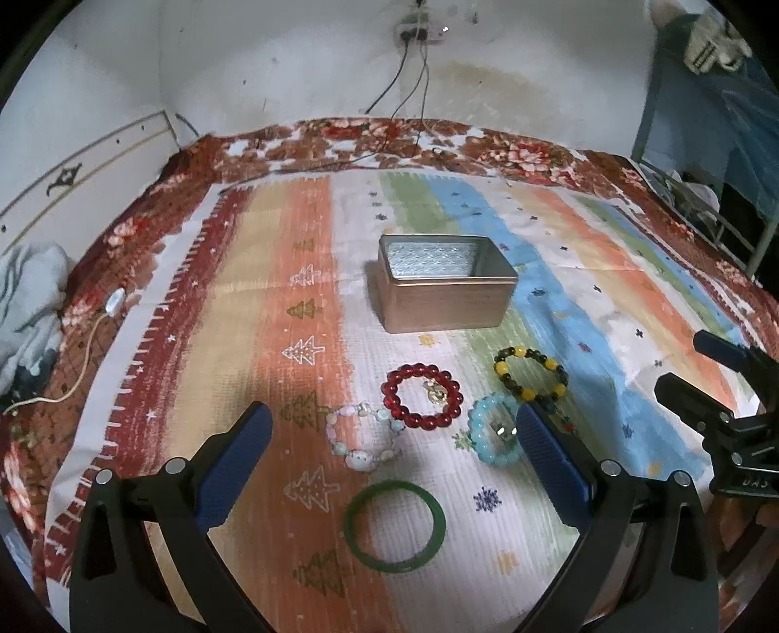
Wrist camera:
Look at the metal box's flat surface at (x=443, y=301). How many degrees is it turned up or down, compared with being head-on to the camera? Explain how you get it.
Normal (right, down, forward): (0.14, 0.68, -0.72)
Result: Down by 42 degrees

